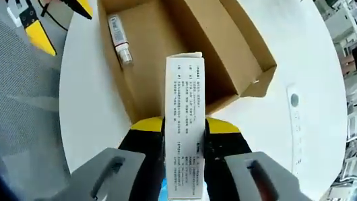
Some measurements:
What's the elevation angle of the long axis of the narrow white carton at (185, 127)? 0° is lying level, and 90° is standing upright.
3°.

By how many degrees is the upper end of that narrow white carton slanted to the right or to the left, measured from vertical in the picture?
0°.

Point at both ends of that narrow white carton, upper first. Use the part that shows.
(185, 52) and (185, 199)

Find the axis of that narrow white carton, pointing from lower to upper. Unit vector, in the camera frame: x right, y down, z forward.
(0.01, -1.00, 0.02)

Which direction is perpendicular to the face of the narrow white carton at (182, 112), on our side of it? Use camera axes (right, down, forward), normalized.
(0.01, -0.01, -1.00)

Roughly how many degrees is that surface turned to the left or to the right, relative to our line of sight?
2° to the right.

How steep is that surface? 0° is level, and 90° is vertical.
8°.

